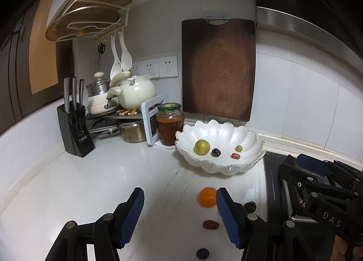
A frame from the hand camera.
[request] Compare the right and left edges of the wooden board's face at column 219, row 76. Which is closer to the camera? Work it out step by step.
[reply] Normal (right, down, forward): (-0.40, 0.37, -0.84)
Result: Right
